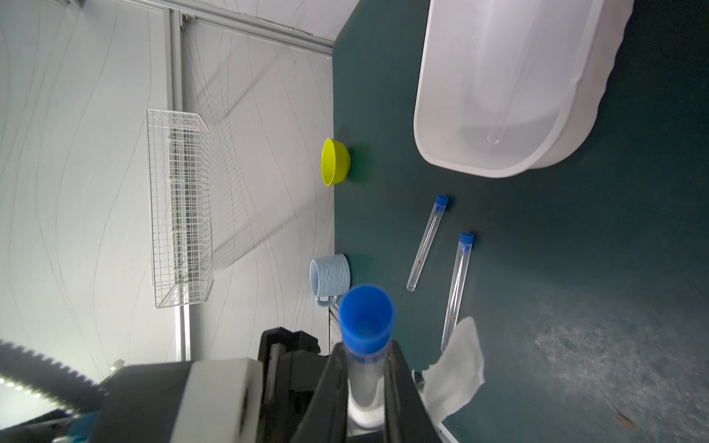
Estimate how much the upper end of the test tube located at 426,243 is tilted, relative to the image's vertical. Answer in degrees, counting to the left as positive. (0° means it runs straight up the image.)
-20
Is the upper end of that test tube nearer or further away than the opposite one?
nearer
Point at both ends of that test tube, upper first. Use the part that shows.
443,195 and 408,290
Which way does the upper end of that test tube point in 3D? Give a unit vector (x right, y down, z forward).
x=0.17, y=-0.84, z=-0.51
